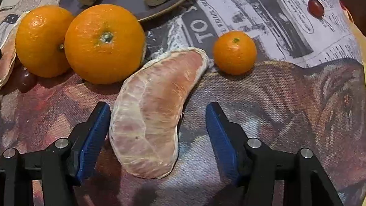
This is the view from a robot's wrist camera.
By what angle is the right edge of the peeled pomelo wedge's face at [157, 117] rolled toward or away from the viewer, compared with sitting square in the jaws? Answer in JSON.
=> {"direction": "away", "degrees": 13}
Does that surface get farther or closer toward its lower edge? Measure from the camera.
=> closer
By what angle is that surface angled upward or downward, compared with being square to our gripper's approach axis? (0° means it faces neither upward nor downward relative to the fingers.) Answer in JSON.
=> {"direction": "up", "degrees": 43}
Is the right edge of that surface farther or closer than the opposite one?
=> farther
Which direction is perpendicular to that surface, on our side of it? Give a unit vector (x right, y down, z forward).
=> x=0.35, y=-0.26, z=-0.90
